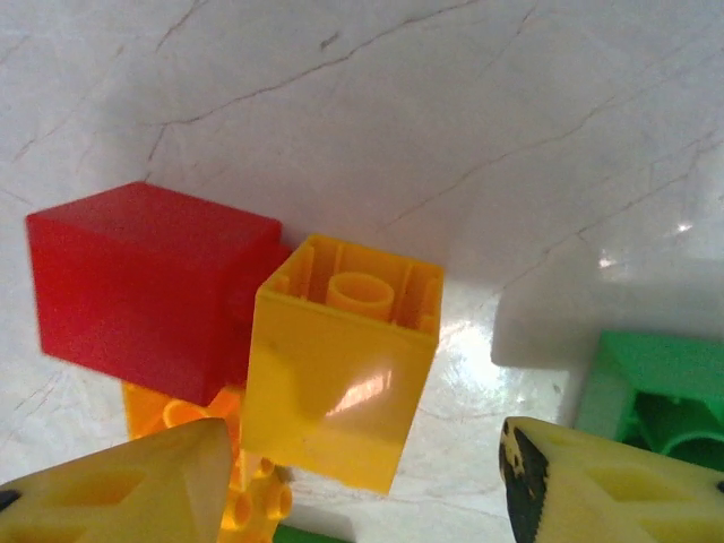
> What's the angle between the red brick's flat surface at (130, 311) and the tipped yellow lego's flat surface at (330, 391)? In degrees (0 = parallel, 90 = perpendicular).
2°.
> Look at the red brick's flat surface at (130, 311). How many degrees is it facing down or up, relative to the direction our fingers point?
4° up.
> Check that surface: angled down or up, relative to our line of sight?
Down.
